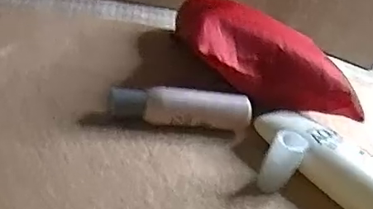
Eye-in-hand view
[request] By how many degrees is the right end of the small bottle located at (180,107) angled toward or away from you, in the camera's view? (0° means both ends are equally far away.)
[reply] 15 deg away from me.
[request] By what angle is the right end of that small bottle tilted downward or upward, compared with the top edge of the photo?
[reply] 5 deg downward.
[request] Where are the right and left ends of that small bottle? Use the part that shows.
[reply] (252,115) and (108,103)
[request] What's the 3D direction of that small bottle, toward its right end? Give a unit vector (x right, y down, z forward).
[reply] x=0.96, y=0.11, z=0.26
